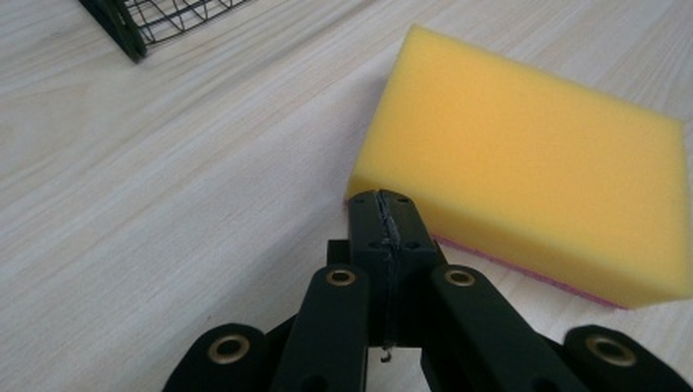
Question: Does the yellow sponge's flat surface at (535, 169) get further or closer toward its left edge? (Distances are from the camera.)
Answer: closer

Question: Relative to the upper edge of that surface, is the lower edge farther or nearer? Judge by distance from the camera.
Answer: nearer

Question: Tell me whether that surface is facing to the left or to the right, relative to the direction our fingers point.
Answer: to the right

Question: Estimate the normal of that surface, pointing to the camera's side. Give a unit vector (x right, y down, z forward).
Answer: x=0.11, y=-0.38, z=-0.92

